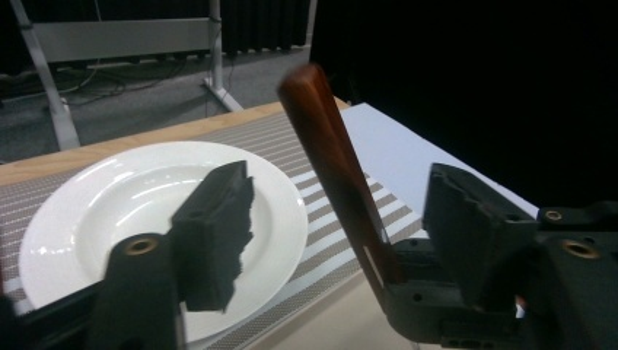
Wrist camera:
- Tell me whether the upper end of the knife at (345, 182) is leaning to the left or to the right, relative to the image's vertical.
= left
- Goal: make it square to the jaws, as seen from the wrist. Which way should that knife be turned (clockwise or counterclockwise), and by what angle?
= turn it 24 deg CW
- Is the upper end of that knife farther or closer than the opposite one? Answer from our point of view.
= closer
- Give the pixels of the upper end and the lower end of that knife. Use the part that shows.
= (295, 68) and (397, 303)
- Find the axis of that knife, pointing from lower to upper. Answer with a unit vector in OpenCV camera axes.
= (-0.40, -0.82, -0.42)
